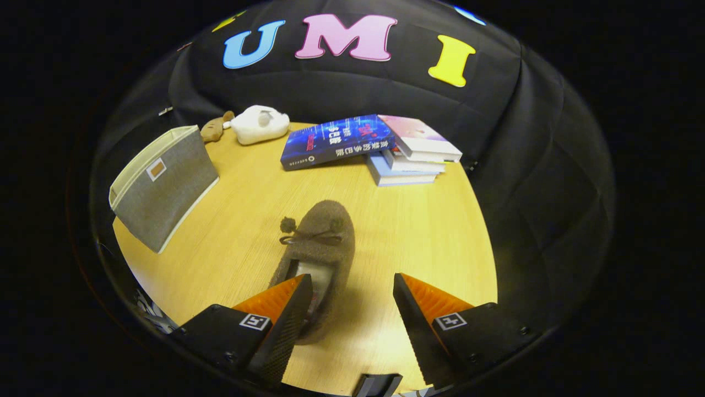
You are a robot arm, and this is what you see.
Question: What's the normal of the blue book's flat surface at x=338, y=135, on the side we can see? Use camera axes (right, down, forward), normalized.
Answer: (-0.17, -0.61, -0.77)

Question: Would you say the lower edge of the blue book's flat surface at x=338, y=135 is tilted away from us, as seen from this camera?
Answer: No

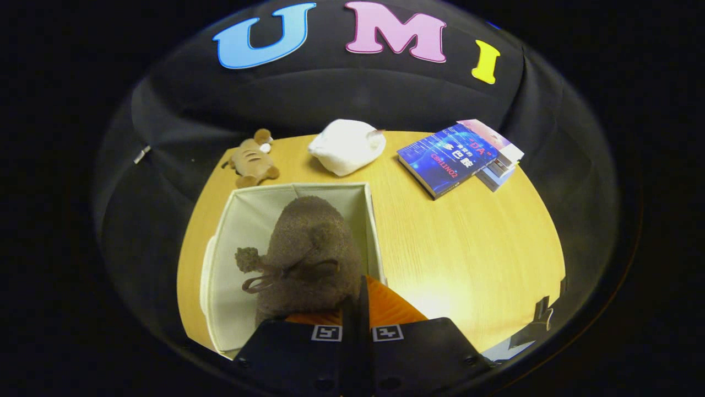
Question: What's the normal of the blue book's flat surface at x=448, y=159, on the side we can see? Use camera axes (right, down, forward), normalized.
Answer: (-0.26, -0.44, -0.86)

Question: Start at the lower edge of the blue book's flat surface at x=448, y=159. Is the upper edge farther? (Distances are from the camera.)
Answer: Yes

